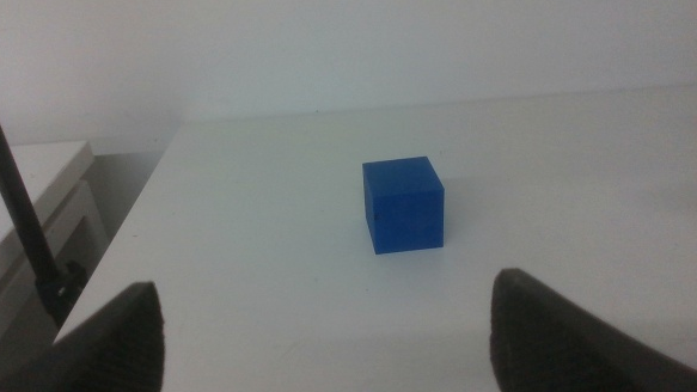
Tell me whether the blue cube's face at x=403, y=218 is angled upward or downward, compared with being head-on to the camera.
Downward
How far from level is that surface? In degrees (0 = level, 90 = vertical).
85 degrees
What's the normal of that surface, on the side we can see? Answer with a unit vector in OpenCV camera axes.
x=0.07, y=0.59, z=-0.80
